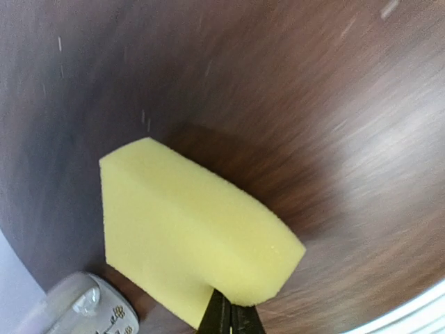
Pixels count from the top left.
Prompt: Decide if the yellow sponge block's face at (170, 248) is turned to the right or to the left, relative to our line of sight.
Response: To the left.

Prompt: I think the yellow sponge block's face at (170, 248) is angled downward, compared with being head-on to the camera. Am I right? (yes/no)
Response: Yes.

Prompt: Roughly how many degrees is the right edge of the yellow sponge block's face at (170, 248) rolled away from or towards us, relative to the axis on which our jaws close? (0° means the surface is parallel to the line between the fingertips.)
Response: Towards us by 28°.

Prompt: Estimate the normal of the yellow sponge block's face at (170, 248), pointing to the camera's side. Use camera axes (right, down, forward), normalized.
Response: [-0.49, 0.30, -0.82]

